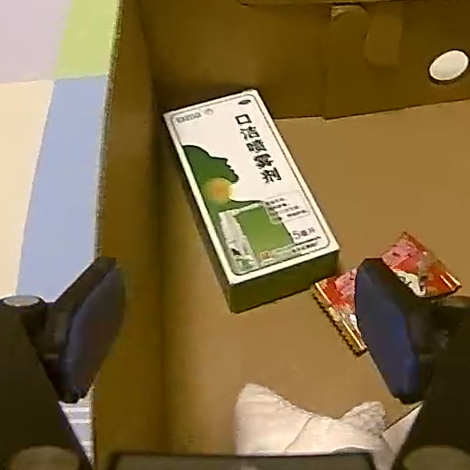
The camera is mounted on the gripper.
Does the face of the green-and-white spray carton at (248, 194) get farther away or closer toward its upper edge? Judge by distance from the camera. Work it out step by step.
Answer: Normal (right, down, forward): (-0.02, -0.52, -0.85)
Result: farther away
